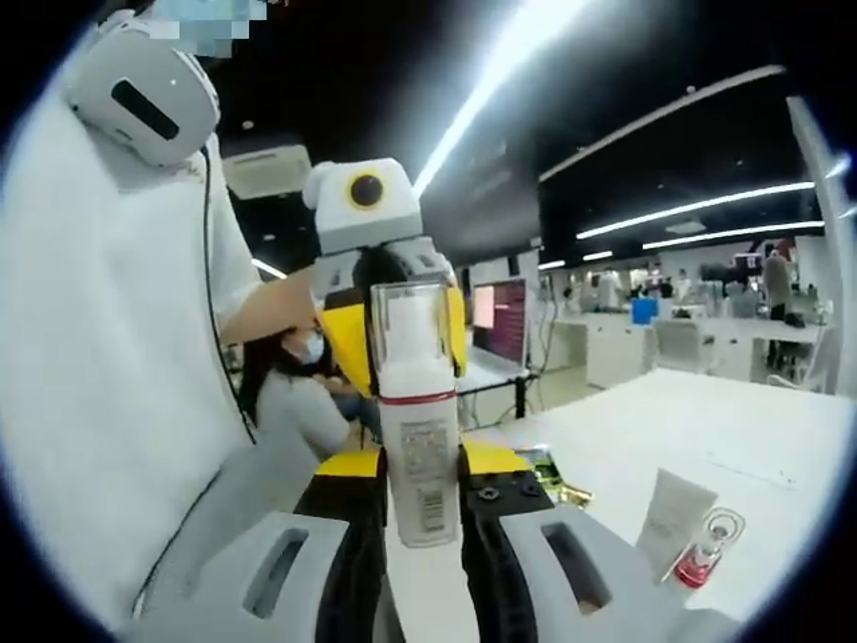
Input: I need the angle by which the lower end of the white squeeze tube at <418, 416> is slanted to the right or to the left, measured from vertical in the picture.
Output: 6° right.
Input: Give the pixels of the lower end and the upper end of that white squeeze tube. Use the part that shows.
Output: <432, 546> and <406, 283>
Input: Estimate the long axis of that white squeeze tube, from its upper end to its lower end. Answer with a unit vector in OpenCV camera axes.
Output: (0.09, 0.99, -0.06)
